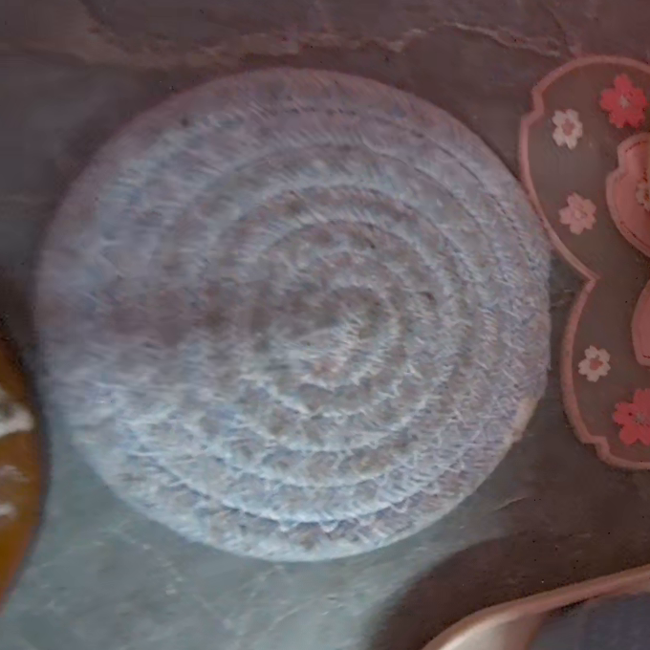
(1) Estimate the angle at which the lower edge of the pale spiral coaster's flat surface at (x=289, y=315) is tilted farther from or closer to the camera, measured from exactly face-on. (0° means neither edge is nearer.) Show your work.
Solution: Normal (right, down, forward): (0.09, 0.00, -1.00)
Result: 0 degrees
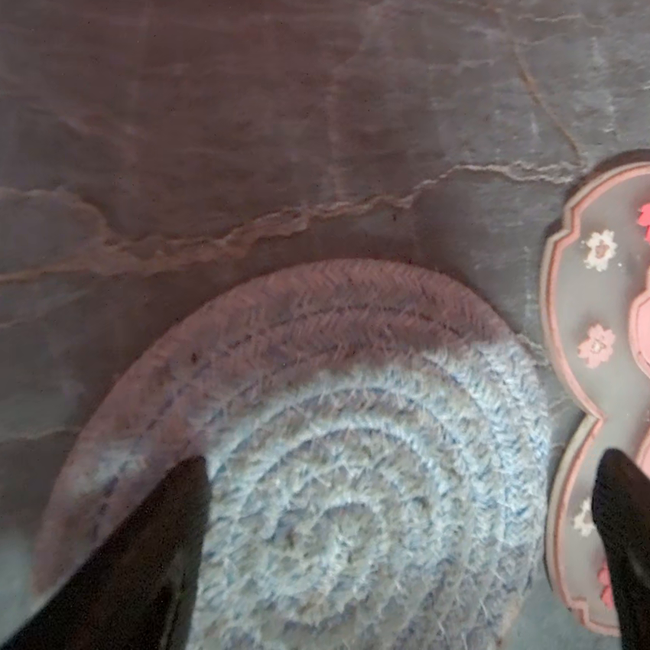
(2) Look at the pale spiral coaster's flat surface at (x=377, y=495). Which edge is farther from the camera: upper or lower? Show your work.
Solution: Normal (right, down, forward): (0.21, 0.29, -0.93)
Result: Lower
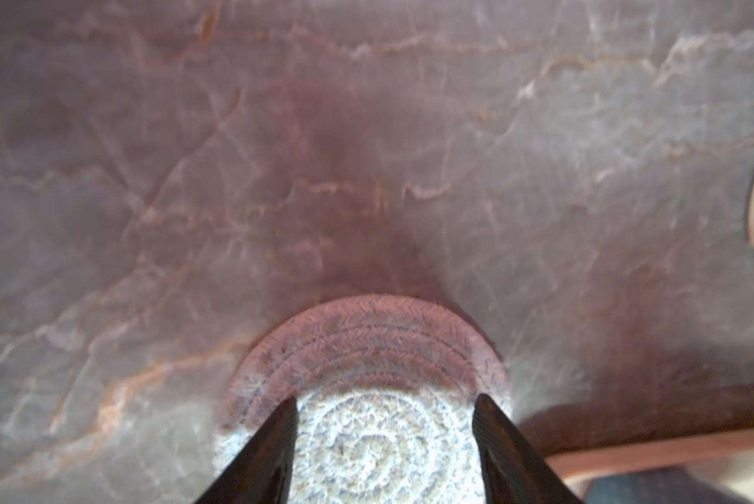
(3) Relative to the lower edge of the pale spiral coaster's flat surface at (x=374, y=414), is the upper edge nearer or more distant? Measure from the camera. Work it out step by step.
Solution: Normal (right, down, forward): (0.04, 0.18, -0.98)
Result: Nearer
